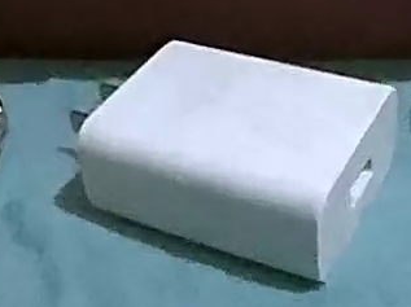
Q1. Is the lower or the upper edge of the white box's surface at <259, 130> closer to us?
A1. Lower

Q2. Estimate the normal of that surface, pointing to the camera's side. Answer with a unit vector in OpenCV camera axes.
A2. (-0.11, -0.75, -0.66)

